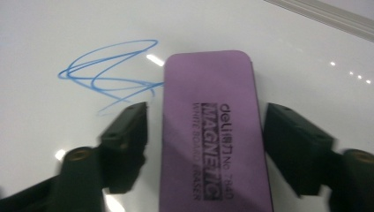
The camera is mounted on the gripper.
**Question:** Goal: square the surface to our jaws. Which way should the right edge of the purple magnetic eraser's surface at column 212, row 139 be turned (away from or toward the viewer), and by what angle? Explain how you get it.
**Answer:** Normal (right, down, forward): (-0.10, -0.34, -0.93)
Line between the fingertips: (1.00, 0.01, 0.01)
Result: turn it 6° away from the viewer

